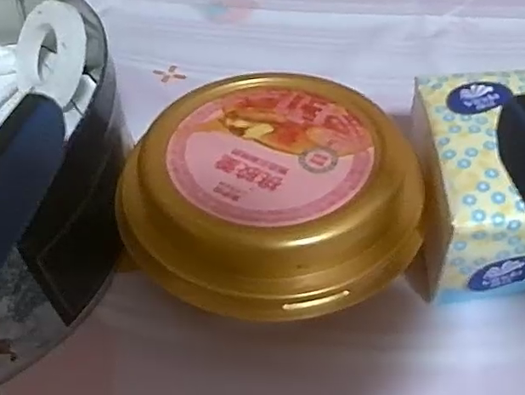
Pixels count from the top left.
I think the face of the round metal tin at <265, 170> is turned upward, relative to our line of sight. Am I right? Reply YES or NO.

YES

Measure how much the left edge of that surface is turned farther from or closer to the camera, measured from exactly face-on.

Farther by 3°.

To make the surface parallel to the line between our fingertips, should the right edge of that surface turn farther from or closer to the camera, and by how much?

Turn it farther from the camera by 2°.

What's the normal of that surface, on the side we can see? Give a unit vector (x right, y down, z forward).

[-0.04, -0.66, -0.75]

